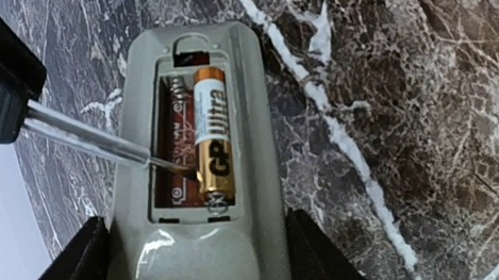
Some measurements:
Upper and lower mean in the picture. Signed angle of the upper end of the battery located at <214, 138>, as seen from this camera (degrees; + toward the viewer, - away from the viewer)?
-24
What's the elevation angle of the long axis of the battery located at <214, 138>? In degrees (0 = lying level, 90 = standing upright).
28 deg
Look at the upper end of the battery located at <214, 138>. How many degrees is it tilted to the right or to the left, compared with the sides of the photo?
To the left by 4 deg
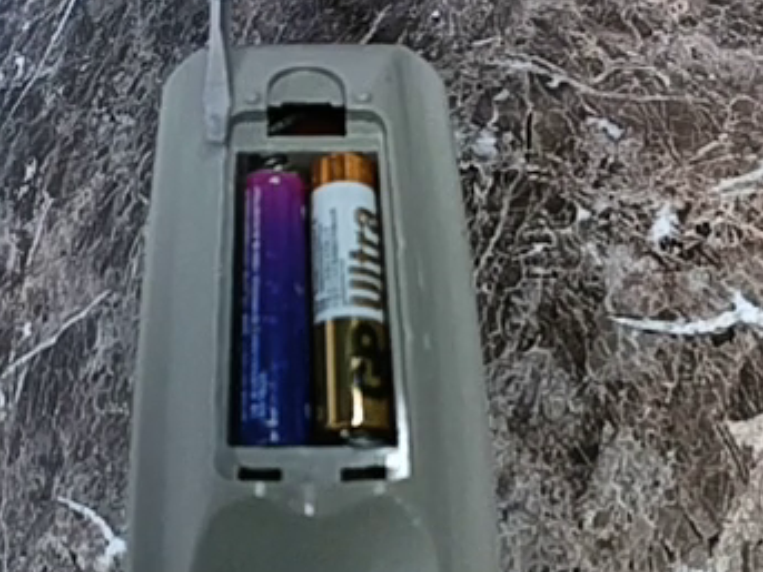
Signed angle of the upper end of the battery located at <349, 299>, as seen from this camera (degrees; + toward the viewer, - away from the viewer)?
-27
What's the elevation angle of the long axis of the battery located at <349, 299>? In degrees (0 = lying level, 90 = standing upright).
4 deg
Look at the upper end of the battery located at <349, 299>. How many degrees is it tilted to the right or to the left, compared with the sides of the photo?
To the left by 3 deg
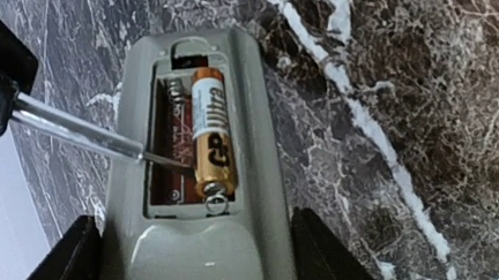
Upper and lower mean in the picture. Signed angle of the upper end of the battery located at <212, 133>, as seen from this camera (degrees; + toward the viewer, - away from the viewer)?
-33
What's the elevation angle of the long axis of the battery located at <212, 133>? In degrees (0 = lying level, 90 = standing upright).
32 deg
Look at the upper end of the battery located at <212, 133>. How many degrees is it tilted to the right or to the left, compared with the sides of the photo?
To the left by 5 deg
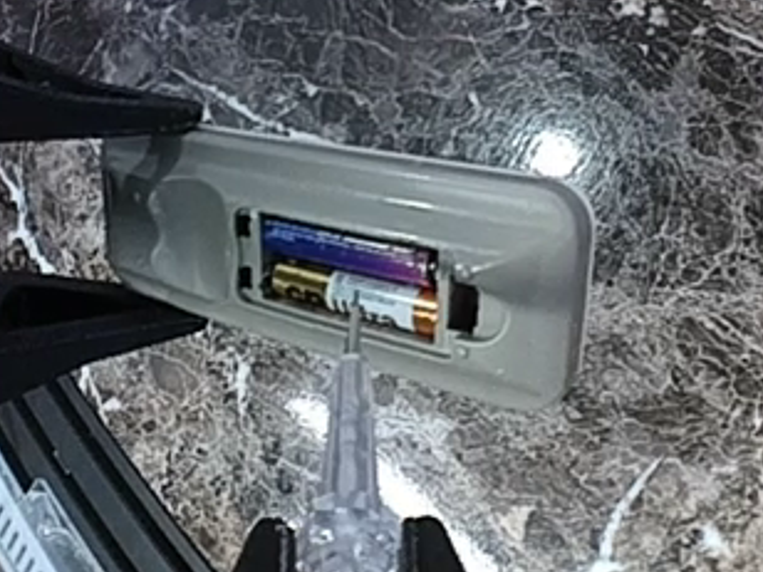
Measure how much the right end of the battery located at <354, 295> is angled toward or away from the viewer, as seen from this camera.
Toward the viewer by 30 deg
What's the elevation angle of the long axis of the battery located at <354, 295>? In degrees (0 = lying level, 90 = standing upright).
3 deg
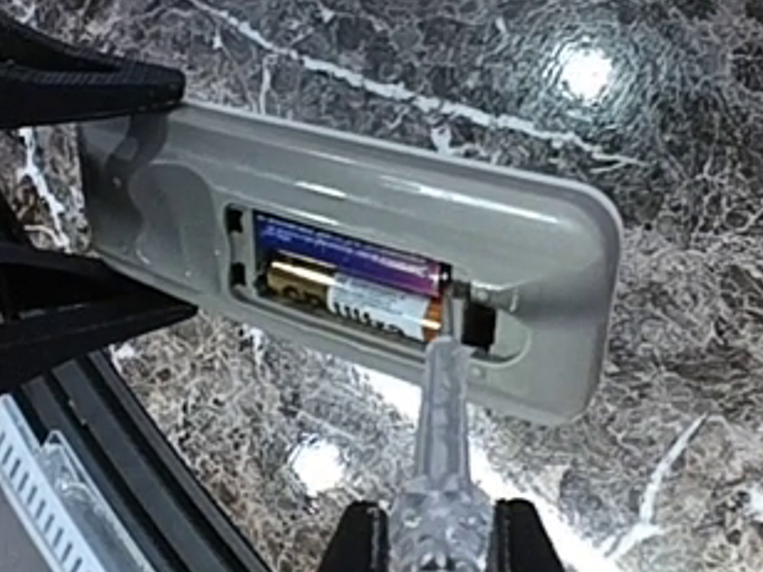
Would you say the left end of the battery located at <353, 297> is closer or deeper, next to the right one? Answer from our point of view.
Deeper
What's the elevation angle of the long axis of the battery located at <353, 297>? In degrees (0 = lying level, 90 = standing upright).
8 deg
